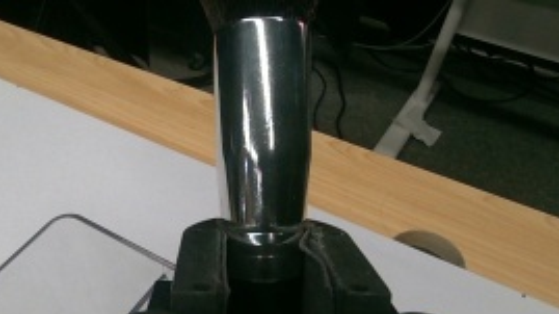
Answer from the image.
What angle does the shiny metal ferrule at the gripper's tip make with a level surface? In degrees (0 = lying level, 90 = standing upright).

47 degrees

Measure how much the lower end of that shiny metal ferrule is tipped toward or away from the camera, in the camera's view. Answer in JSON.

{"direction": "toward", "degrees": 5}

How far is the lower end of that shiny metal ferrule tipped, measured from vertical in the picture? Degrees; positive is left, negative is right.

-1

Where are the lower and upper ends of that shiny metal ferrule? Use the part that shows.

(265, 244) and (260, 18)

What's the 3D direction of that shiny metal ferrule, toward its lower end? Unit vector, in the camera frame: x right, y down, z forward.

(0.03, 1.00, -0.03)

